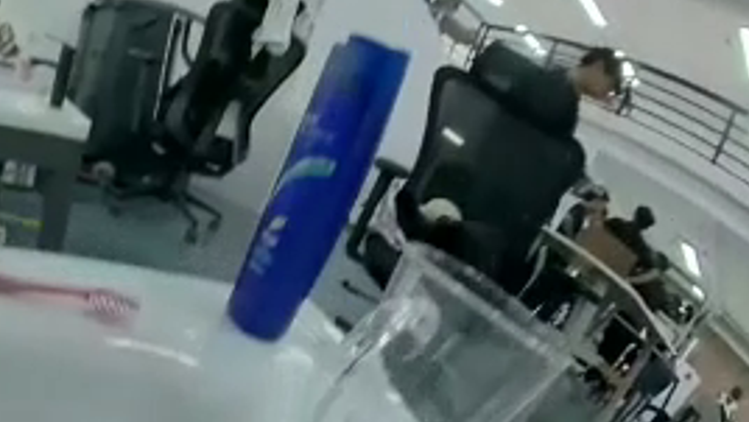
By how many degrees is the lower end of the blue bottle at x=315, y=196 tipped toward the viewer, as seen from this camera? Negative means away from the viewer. -3
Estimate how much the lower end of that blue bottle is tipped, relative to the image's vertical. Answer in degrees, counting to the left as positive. 24
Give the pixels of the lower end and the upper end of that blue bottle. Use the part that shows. x=250, y=334 and x=379, y=41
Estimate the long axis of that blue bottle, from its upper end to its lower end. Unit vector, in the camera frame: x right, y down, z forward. x=-0.45, y=0.89, z=0.02
